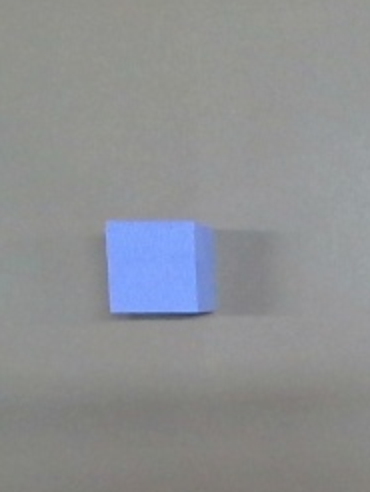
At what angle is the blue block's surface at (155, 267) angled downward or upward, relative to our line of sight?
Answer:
1° downward
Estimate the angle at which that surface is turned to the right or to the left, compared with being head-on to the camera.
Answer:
17° to the left
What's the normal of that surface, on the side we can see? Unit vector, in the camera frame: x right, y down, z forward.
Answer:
(-0.25, -0.01, -0.97)
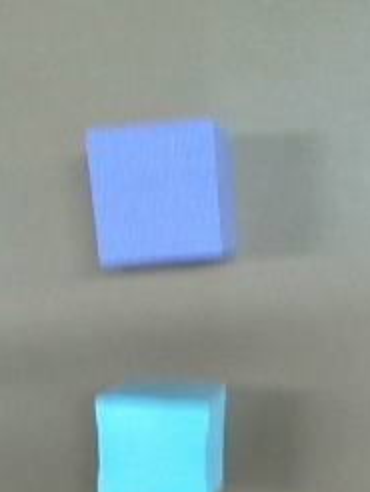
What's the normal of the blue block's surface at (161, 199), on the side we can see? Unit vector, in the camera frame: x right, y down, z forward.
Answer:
(-0.21, 0.07, -0.98)
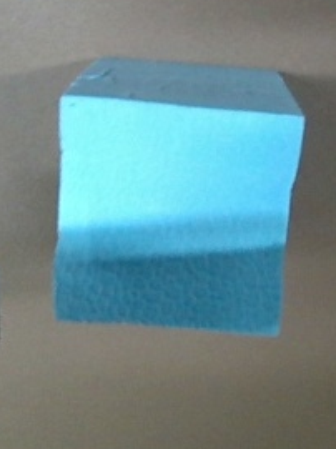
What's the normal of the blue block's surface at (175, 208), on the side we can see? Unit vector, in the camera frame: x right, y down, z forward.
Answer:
(-0.01, 0.37, -0.93)
